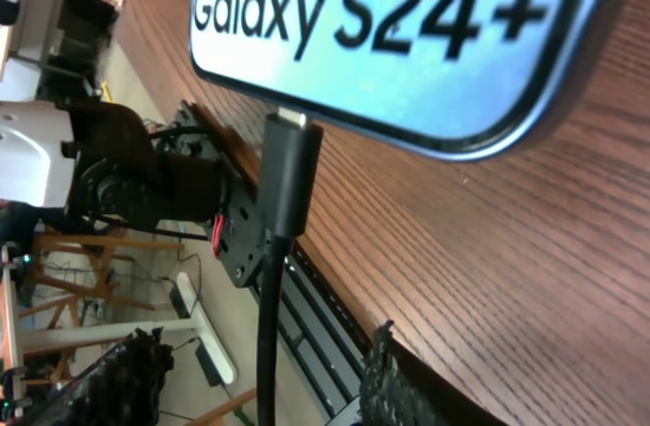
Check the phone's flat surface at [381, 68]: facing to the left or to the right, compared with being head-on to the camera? left
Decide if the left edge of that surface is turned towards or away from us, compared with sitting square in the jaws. away
